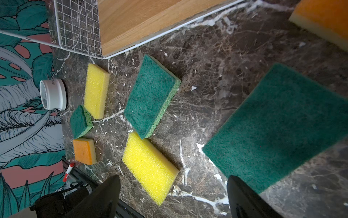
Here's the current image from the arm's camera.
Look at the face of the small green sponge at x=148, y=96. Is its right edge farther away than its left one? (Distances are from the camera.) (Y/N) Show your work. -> Normal (right, down, forward): x=-0.55, y=0.09, z=-0.83
Result: N
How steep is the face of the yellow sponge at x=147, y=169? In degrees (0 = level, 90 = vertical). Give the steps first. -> Normal (right, down, forward): x=-0.55, y=0.07, z=-0.83
Up: x=-0.55, y=0.09, z=-0.83
Result: 1 degree
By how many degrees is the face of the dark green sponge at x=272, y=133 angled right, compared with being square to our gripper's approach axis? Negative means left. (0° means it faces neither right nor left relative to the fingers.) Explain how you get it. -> Normal (right, down, forward): x=-0.54, y=0.09, z=-0.84
Fingers: x=-0.02, y=-0.42, z=0.91
Result: -36
